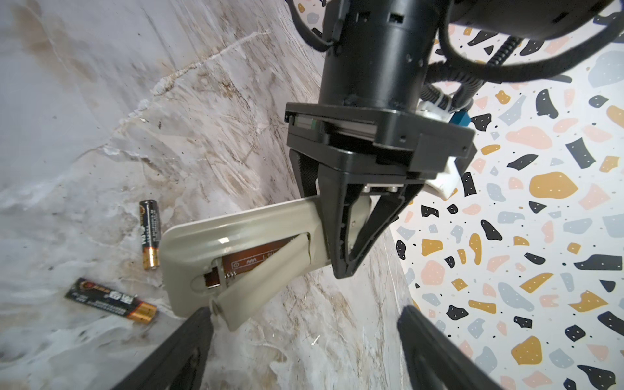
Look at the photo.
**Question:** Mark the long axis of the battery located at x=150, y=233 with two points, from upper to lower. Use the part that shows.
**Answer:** x=149, y=199 and x=150, y=269

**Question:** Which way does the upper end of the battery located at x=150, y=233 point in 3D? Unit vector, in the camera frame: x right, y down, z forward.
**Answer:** [-0.20, -0.95, 0.24]

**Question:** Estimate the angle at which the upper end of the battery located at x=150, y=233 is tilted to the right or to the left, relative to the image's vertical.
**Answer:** left by 1°

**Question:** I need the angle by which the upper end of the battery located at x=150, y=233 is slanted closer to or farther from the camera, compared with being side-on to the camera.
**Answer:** farther by 10°

